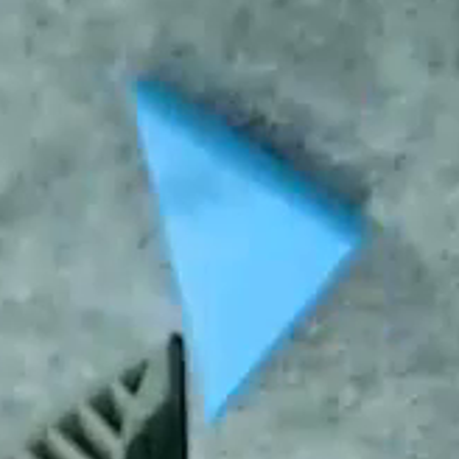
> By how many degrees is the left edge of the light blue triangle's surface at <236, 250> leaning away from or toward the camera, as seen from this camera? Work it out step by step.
Normal (right, down, forward): x=-0.15, y=0.35, z=-0.93
Result: 9 degrees away
